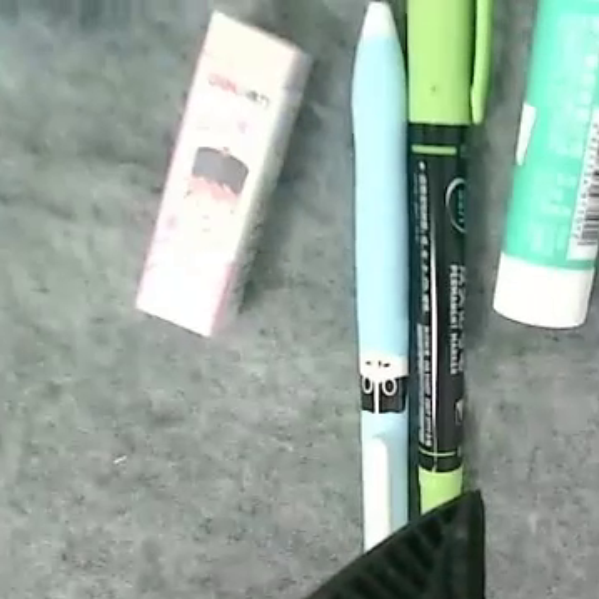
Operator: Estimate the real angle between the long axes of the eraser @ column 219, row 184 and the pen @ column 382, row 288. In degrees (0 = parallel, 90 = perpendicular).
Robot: 20°.
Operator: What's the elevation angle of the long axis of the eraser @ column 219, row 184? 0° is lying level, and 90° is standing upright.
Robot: 6°.
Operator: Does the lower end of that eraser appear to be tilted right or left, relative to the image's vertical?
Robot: Left.
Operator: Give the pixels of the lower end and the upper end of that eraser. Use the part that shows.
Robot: column 177, row 329 and column 263, row 31
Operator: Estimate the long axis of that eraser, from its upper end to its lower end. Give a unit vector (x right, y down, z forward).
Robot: x=-0.30, y=0.93, z=0.22
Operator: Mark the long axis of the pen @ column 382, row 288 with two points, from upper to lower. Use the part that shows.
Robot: column 378, row 1 and column 386, row 547
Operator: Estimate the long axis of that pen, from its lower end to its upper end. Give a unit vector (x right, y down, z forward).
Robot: x=-0.03, y=-0.97, z=-0.23
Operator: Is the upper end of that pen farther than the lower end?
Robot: No.
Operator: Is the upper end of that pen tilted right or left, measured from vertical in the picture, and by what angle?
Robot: 1° left.
